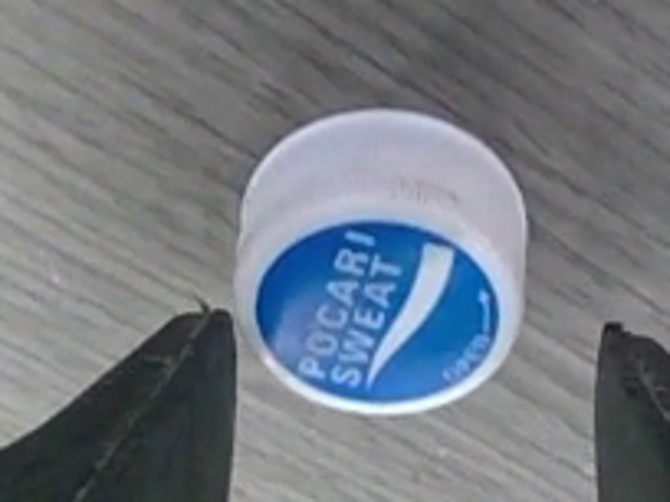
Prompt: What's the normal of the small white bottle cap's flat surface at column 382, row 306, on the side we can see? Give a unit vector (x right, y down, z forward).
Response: x=-0.02, y=0.47, z=-0.88

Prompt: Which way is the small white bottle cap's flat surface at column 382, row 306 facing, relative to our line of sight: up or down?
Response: Down.

